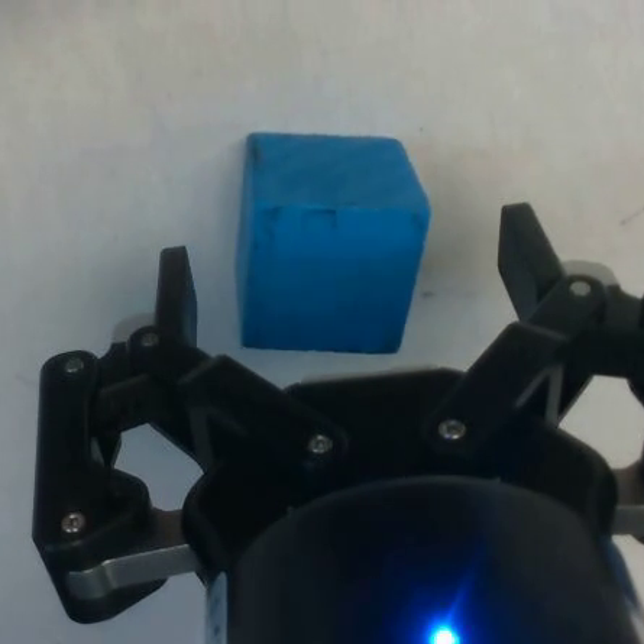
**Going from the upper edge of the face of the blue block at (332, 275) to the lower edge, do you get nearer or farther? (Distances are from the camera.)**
farther

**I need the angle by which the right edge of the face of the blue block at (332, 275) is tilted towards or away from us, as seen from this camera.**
7° away from us

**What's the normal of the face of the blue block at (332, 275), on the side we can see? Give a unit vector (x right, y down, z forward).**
x=0.09, y=0.54, z=-0.84

